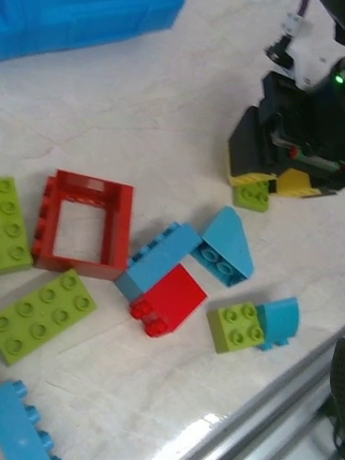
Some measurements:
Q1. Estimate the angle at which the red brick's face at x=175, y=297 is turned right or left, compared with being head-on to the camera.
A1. 24° right

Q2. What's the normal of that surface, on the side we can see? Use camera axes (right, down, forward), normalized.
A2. [0.39, -0.33, -0.86]

